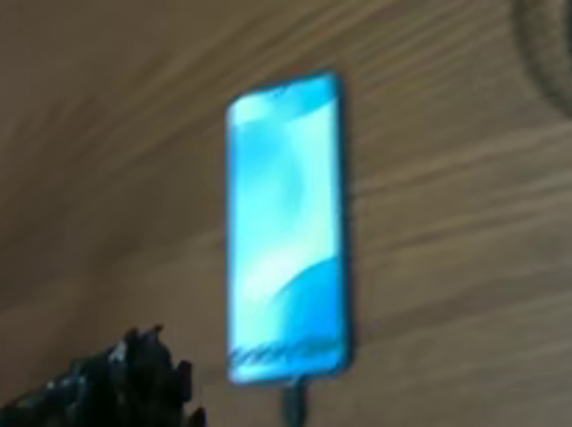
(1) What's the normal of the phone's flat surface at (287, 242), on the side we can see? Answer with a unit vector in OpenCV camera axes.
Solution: (-0.67, -0.09, -0.74)
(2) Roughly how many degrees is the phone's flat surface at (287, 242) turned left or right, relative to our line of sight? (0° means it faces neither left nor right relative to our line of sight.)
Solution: Left by 42°
